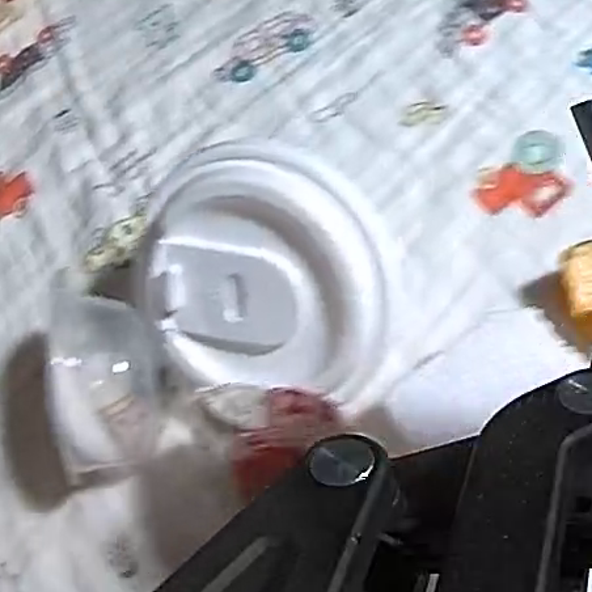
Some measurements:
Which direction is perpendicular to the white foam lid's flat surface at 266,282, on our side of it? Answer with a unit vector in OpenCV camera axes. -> [-0.15, 0.28, -0.95]
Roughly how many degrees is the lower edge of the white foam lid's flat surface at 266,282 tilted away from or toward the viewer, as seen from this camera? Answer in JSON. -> {"direction": "away", "degrees": 15}
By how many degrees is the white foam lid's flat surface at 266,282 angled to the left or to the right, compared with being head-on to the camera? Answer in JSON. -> {"direction": "left", "degrees": 11}
